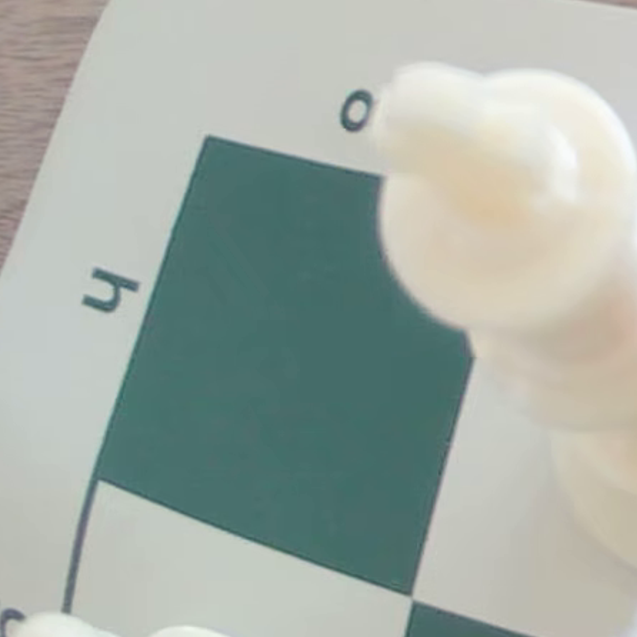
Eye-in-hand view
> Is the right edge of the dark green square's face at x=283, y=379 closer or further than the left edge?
closer
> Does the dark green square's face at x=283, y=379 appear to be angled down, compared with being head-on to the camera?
no
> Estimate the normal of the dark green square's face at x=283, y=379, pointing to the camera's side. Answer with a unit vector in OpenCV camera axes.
x=-0.43, y=-0.35, z=-0.83
